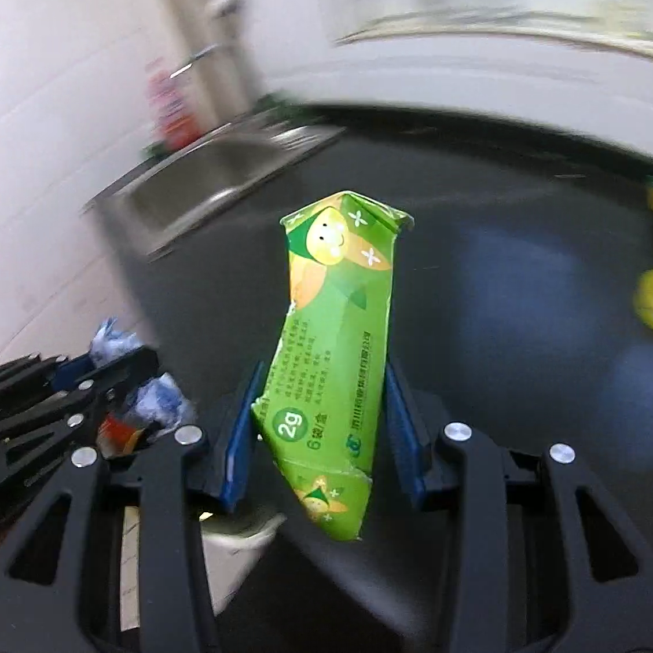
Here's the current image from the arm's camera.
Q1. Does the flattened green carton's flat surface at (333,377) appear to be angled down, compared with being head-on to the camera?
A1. no

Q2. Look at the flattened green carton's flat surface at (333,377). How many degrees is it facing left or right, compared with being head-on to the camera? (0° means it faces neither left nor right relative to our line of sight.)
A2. 16 degrees right

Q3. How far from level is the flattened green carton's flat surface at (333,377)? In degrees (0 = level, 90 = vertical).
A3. 36 degrees

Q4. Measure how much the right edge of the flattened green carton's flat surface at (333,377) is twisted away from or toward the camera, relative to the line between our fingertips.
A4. 14 degrees away

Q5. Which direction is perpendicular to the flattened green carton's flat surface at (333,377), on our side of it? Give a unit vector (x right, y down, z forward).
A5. x=0.26, y=-0.33, z=-0.91

